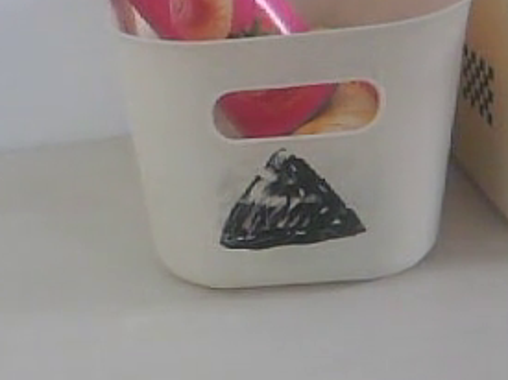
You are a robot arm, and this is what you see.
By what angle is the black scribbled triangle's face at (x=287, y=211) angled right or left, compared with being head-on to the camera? Right by 7 degrees
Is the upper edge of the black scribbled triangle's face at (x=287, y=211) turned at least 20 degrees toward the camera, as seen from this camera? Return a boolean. True
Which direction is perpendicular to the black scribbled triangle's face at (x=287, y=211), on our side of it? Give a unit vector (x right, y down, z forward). x=0.07, y=0.56, z=-0.83
